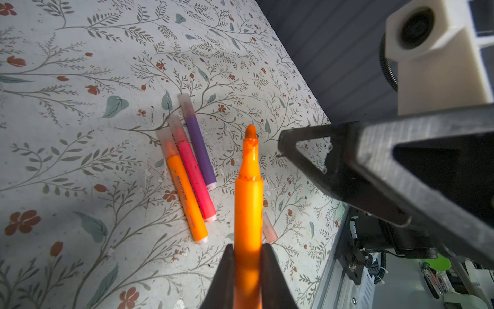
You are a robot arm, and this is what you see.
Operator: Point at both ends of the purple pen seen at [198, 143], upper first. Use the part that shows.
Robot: [183, 93] and [212, 189]
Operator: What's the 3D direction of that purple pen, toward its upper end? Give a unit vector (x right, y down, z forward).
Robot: [-0.36, -0.90, 0.23]
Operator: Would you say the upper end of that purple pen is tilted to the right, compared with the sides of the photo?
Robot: No.
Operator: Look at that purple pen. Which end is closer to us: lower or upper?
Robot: Lower.
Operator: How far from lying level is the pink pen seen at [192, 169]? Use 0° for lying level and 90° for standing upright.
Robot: 0 degrees.
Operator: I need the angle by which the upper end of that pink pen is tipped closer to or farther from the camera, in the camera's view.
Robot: Farther by 14 degrees.
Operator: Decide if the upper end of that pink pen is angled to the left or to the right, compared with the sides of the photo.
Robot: Left.
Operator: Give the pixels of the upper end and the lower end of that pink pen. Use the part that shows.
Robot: [172, 114] and [212, 221]
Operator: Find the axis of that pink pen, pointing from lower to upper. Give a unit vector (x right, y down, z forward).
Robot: [-0.42, -0.89, 0.17]
